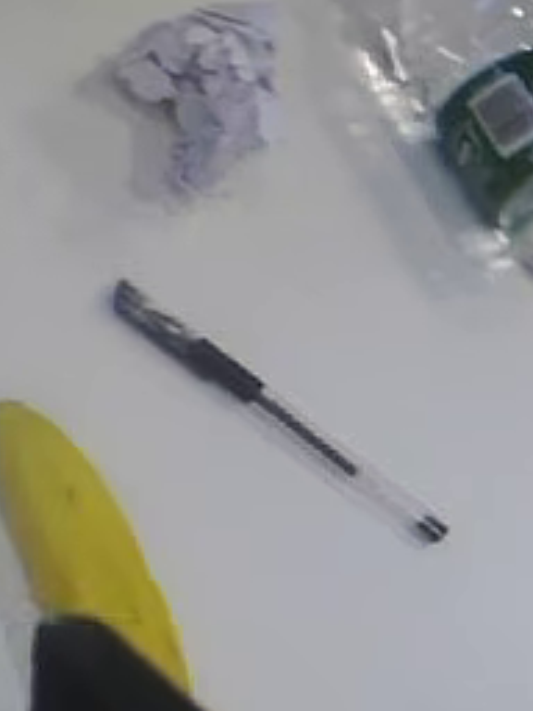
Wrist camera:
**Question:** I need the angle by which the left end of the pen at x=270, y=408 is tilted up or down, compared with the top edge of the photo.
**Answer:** Up by 37 deg

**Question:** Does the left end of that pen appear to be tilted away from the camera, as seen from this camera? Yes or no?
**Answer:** No

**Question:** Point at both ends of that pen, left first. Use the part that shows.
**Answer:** x=114, y=289 and x=443, y=540

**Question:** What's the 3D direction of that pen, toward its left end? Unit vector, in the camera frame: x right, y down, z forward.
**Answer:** x=-0.77, y=-0.63, z=-0.12

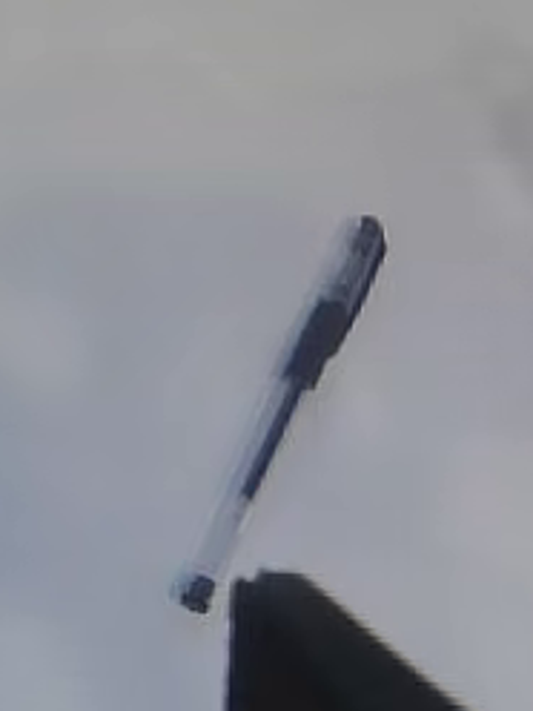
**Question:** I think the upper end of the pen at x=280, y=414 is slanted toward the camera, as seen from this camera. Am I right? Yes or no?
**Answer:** No

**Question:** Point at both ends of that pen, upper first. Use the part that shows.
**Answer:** x=378, y=220 and x=184, y=605

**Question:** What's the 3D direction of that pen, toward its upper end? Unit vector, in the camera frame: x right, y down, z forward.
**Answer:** x=0.40, y=-0.80, z=0.44

